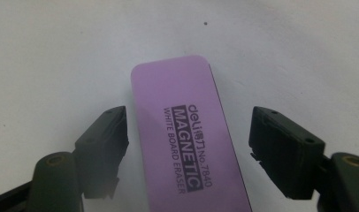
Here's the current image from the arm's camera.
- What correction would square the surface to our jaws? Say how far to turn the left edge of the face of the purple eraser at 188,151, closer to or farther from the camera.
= Turn it closer to the camera by 2°
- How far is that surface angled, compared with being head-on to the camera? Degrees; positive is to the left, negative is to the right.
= -4
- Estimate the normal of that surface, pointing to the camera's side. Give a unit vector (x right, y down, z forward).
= (0.02, -0.21, -0.98)
